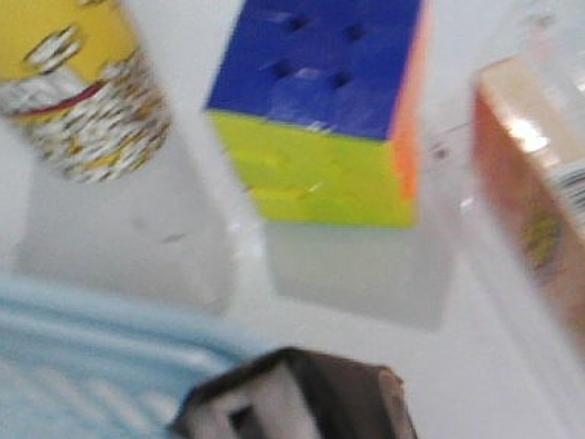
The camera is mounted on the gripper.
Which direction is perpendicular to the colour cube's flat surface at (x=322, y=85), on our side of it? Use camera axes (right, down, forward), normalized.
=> (-0.09, -0.52, -0.85)
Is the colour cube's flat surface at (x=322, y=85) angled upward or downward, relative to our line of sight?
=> Up.
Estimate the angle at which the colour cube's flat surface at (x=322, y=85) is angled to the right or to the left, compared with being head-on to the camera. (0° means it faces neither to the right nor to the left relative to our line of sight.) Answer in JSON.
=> {"direction": "left", "degrees": 4}
